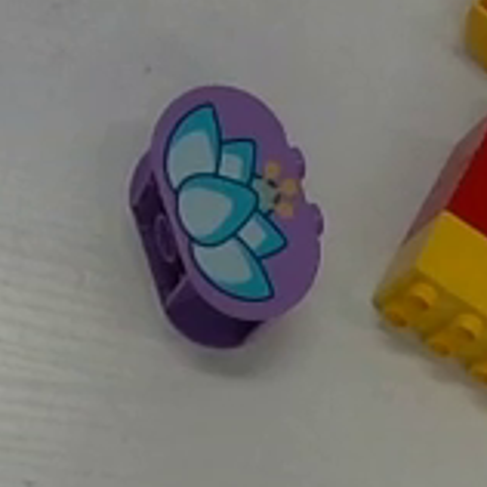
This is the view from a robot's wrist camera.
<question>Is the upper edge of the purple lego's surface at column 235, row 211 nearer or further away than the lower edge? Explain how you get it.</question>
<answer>Normal (right, down, forward): (0.30, -0.31, -0.90)
Result: Further away.</answer>
